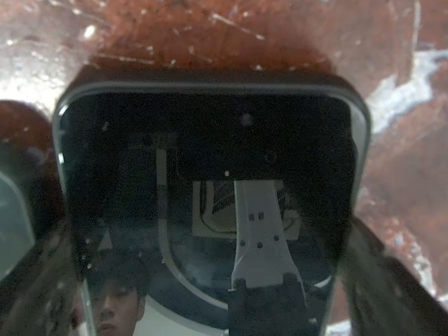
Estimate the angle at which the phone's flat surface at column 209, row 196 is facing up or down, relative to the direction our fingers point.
Up by 10°.
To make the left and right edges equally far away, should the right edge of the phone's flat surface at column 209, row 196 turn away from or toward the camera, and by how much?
Turn it toward the camera by 2°.
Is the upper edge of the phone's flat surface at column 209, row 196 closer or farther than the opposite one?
Closer.
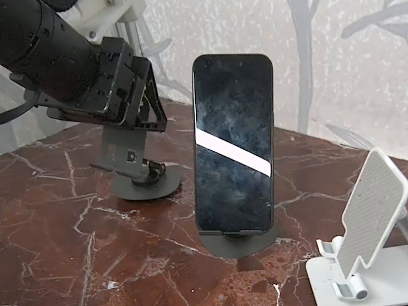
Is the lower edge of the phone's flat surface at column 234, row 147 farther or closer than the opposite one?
Closer.
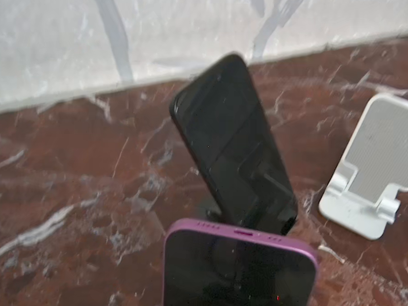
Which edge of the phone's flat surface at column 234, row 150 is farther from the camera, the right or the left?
The right edge.
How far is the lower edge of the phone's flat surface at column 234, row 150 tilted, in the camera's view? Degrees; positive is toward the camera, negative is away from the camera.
-3
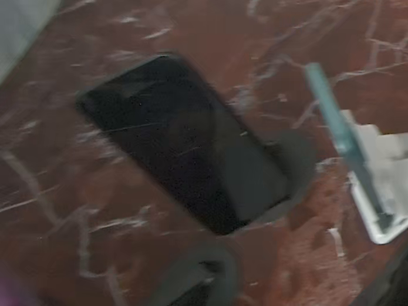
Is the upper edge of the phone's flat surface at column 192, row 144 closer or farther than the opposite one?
Closer.
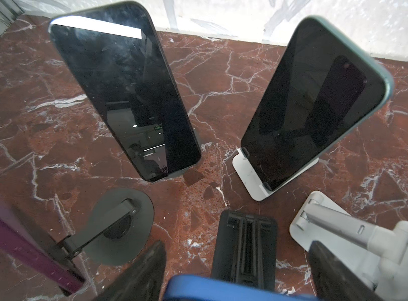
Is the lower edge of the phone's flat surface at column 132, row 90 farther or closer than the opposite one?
Farther.
